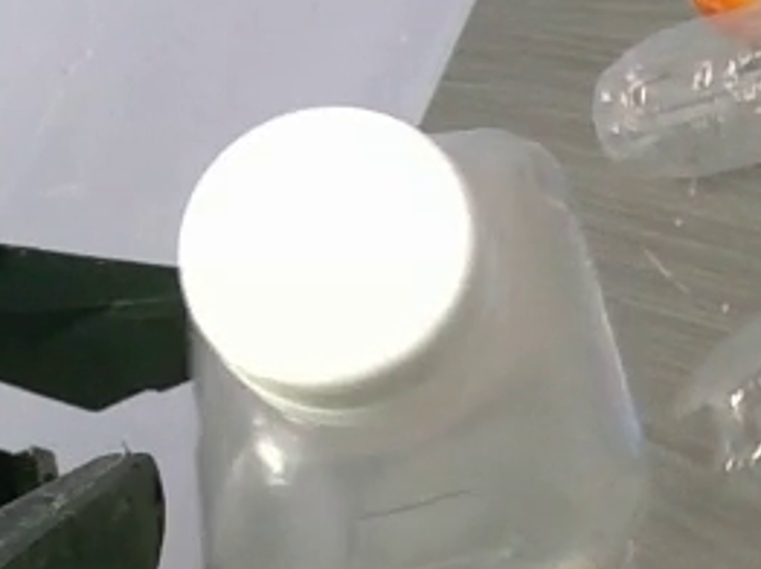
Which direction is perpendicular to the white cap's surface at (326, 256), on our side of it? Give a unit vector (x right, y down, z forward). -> (-0.24, -0.26, -0.93)
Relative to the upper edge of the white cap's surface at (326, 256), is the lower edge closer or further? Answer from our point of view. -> closer
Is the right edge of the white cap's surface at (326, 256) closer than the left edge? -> yes
